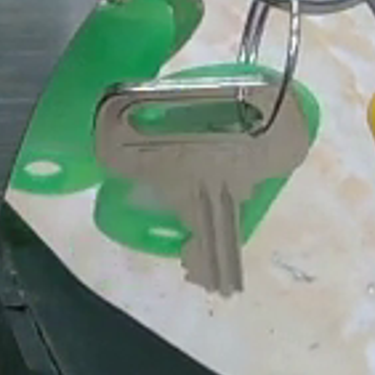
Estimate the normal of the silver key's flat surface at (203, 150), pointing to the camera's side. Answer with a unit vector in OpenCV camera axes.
[0.20, 0.51, -0.84]
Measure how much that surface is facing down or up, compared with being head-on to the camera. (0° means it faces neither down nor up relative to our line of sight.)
Down by 29°.
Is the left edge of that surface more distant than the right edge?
No.
